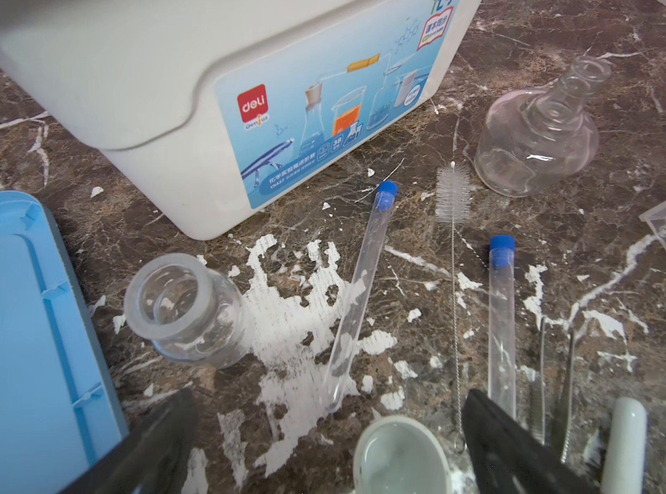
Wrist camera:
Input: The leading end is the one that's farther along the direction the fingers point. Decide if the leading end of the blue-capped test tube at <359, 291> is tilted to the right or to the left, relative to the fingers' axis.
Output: right
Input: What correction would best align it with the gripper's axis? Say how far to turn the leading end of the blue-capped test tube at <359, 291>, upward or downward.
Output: turn it down by 38°
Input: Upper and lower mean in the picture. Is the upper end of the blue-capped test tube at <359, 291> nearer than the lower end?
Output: no
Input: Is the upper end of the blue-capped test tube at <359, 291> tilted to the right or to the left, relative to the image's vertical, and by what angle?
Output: right by 16°
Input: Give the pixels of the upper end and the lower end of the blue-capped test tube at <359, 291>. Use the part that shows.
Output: <390, 181> and <326, 412>
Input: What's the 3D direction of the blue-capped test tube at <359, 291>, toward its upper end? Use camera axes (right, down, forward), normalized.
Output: [0.31, -0.85, 0.42]
